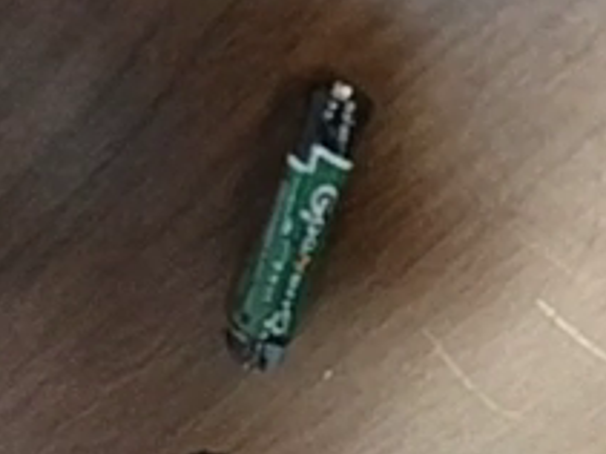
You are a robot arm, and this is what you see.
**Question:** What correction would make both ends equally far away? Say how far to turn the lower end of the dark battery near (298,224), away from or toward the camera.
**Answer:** Turn it 18 deg toward the camera

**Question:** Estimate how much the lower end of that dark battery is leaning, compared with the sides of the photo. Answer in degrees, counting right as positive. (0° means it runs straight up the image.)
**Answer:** -20

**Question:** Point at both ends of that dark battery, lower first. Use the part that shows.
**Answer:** (246,365) and (349,84)

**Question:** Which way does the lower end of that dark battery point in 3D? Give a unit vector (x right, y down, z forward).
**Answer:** [-0.33, 0.89, 0.31]

